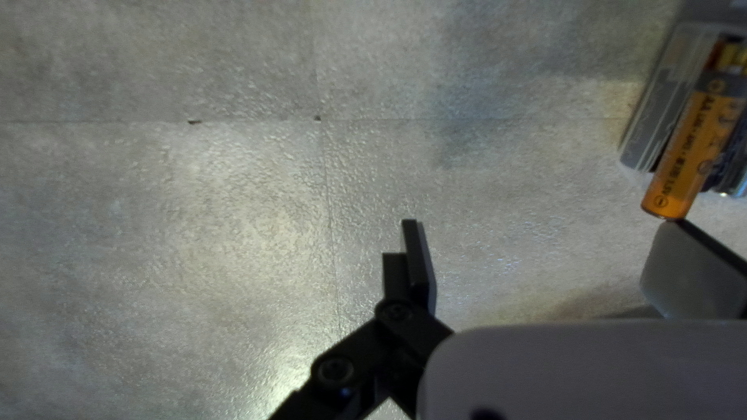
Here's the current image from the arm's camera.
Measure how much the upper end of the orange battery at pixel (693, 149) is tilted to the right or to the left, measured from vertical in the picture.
27 deg right
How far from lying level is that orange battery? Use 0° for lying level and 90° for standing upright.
14 deg
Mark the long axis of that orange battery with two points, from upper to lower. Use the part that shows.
(731, 73) and (659, 217)
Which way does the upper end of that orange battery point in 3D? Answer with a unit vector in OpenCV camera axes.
(0.24, -0.93, -0.29)
